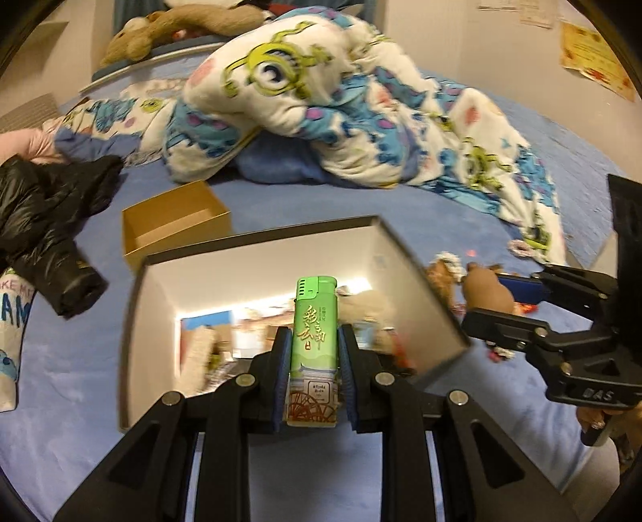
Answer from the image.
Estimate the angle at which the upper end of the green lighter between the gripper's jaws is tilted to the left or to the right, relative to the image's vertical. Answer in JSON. {"direction": "right", "degrees": 2}
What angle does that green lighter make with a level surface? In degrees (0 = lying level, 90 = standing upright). 6 degrees
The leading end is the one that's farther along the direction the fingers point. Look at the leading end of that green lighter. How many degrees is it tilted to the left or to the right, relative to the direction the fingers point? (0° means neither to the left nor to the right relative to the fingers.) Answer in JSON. {"direction": "right", "degrees": 3}
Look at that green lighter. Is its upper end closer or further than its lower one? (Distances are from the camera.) further
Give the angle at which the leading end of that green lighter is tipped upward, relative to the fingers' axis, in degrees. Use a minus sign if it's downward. 36
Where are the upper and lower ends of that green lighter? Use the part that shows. x=317, y=275 and x=311, y=426
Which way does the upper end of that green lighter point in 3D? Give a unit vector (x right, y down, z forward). (0.02, -0.76, 0.65)
